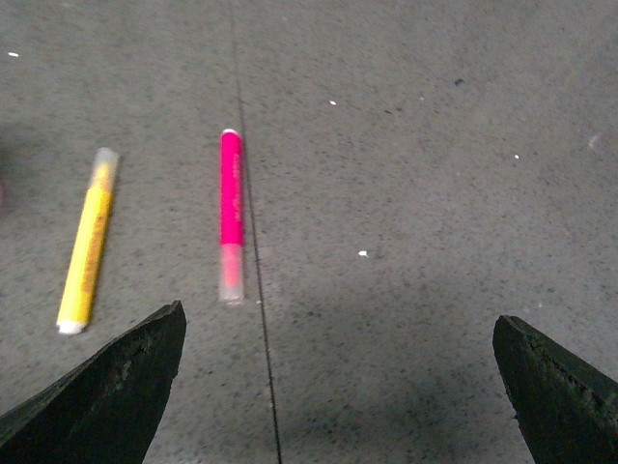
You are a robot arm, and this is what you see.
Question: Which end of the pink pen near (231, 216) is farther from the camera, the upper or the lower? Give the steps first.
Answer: Ends: lower (232, 301); upper (230, 129)
Axis, upper to lower (right, down, forward): x=0.10, y=0.89, z=-0.44
Result: The upper end.

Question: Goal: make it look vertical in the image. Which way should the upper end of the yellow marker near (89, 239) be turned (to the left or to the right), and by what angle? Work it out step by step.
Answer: Ends: upper (109, 148); lower (70, 334)
Result: Turn it 12 degrees to the left.

